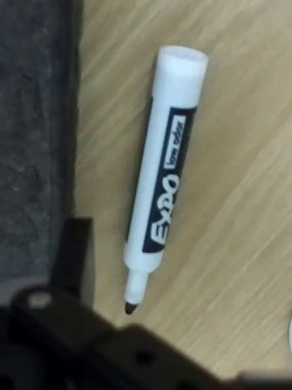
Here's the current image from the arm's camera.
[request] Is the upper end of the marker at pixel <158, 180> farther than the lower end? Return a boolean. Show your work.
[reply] Ends: upper <186, 47>; lower <130, 314>
Axis, lower to upper (right, down, forward): [0.18, -0.88, -0.45]
Result: false
